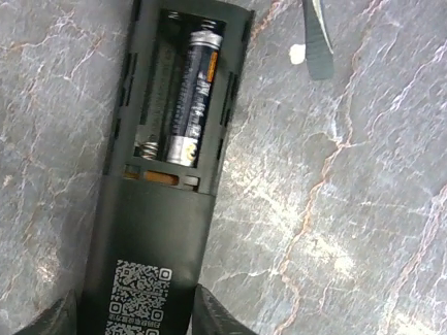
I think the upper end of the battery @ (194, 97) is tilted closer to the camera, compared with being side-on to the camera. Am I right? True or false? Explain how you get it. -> Ends: upper (210, 21); lower (180, 164)
Axis, lower to upper (right, down, forward): [0.20, -0.97, 0.11]
Result: False
